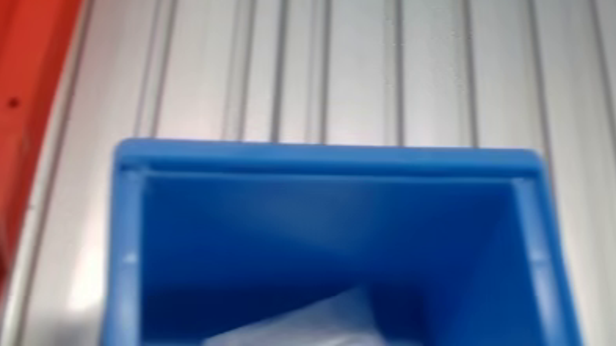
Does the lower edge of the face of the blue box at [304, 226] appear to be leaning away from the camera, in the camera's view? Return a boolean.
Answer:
True
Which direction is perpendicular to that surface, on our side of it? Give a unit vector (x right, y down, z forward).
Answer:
[0.06, 0.90, -0.42]
